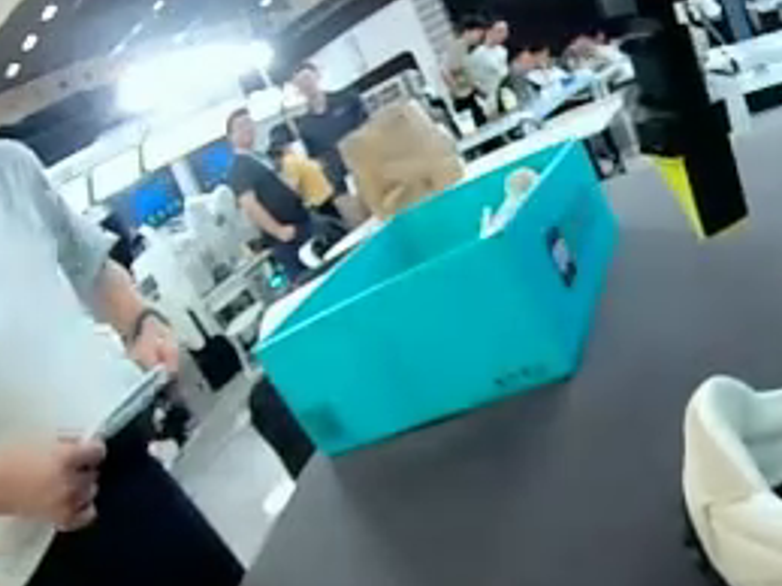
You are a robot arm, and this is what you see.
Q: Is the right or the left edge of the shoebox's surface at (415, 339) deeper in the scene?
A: left
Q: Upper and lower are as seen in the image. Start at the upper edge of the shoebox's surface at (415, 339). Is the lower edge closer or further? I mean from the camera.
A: further
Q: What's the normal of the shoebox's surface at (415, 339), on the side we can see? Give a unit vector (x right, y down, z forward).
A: [-0.37, 0.45, -0.81]
